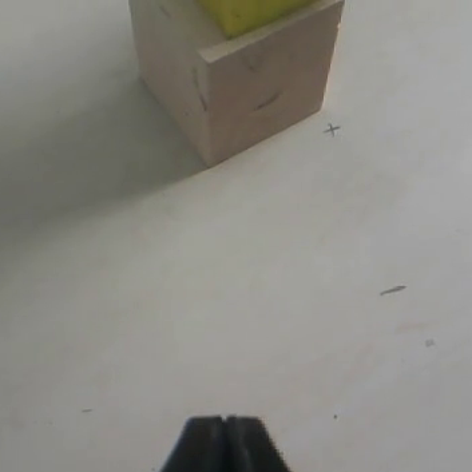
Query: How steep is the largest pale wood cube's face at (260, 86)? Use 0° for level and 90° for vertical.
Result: 88 deg
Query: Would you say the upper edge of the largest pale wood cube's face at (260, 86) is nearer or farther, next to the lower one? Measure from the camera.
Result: Nearer
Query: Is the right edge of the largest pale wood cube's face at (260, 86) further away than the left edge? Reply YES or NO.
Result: YES
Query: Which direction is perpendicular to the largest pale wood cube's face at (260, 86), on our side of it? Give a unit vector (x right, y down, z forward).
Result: x=0.54, y=0.74, z=-0.40
